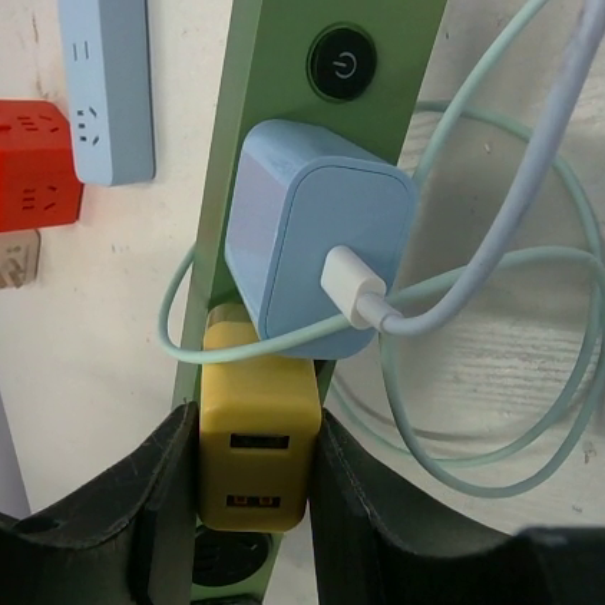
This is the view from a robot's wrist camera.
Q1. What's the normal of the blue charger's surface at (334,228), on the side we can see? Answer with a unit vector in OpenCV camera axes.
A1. (0.10, 0.41, -0.91)

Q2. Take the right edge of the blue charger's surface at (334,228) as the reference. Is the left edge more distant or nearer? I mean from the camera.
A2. nearer

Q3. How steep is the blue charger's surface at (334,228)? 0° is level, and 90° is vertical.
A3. 51°

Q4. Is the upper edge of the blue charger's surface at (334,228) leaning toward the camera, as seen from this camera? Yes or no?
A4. yes

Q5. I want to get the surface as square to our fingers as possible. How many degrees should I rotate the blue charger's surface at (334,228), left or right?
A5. turn it 2° left

